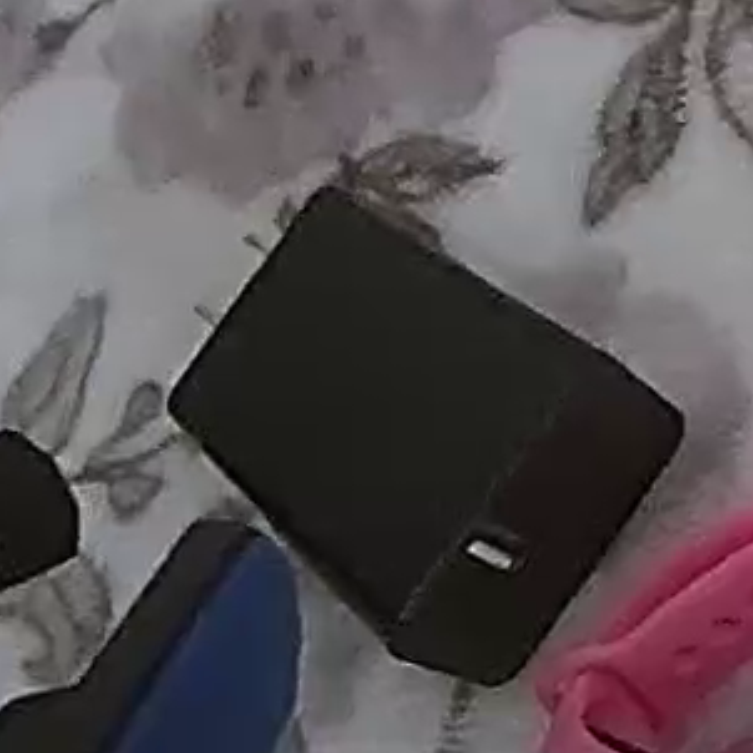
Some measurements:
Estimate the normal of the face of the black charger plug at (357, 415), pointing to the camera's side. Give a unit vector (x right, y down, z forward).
x=-0.56, y=-0.33, z=-0.76
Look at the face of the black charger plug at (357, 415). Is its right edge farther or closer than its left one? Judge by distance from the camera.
closer
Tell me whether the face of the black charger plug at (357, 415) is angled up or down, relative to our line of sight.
up
